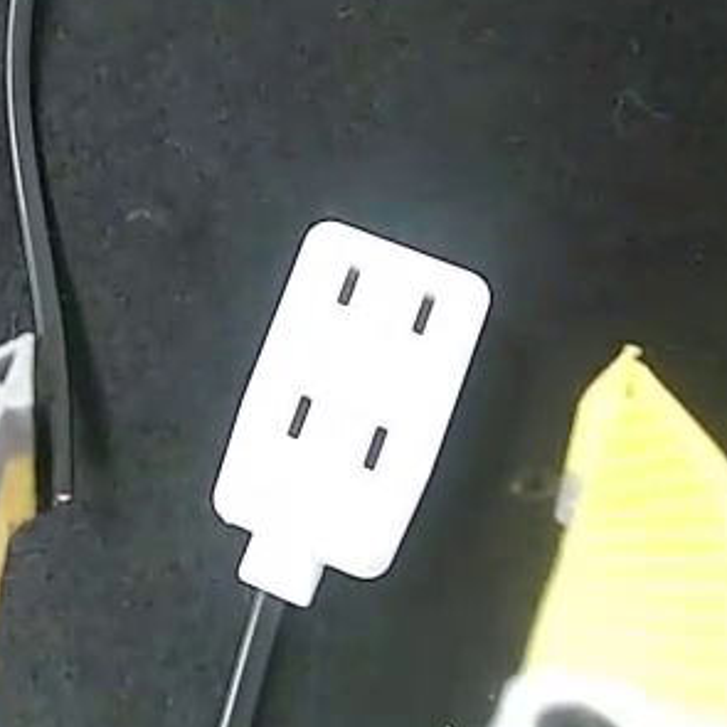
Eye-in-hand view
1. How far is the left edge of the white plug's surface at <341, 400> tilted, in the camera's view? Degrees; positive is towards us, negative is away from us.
6
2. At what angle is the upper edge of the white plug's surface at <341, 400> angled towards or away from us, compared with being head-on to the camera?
5 deg away.
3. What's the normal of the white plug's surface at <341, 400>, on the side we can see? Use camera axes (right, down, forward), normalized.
x=0.12, y=-0.12, z=-0.99
